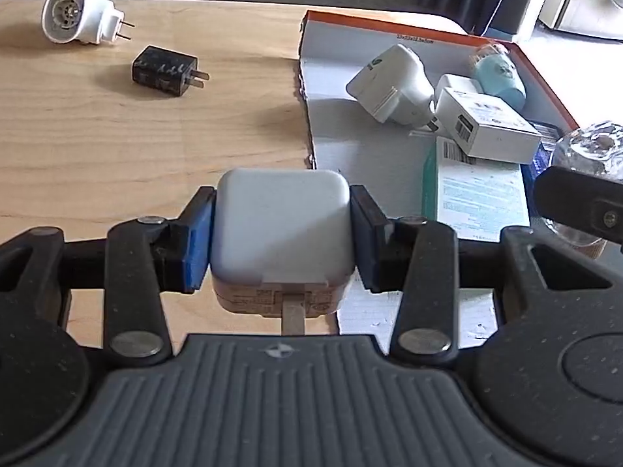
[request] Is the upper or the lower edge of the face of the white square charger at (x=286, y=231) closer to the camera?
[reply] Lower.
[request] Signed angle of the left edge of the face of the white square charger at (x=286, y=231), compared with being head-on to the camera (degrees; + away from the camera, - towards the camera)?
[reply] -3
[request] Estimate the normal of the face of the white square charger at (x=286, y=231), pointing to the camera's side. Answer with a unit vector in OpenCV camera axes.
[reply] x=0.08, y=-0.49, z=-0.87
